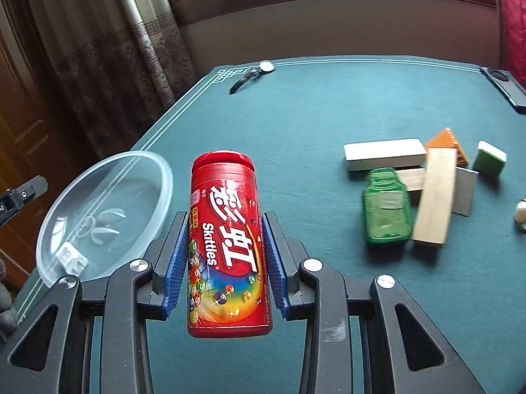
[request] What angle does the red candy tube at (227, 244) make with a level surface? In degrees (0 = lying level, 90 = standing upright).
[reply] 15 degrees
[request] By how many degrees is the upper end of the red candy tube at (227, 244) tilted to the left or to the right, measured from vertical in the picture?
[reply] 4 degrees left
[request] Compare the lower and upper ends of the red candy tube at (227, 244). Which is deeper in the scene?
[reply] upper
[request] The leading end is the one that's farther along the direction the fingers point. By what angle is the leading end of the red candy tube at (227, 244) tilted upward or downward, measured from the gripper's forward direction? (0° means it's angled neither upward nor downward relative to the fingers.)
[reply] 39 degrees up
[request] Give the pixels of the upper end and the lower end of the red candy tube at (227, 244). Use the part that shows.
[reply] (221, 150) and (234, 337)
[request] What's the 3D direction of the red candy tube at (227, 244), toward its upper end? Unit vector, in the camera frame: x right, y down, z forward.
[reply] (-0.14, -0.89, 0.43)
